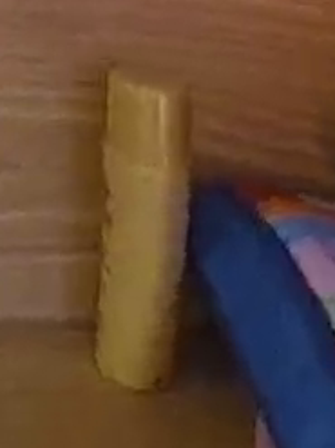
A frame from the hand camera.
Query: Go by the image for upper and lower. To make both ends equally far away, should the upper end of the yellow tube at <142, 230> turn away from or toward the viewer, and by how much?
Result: Turn it 18° away from the viewer
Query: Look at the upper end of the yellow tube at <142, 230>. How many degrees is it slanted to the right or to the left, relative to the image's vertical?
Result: 3° right
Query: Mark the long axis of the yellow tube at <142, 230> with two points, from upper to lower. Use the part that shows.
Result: <146, 70> and <131, 390>
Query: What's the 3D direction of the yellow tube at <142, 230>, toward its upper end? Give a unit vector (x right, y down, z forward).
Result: (0.09, -0.95, -0.30)
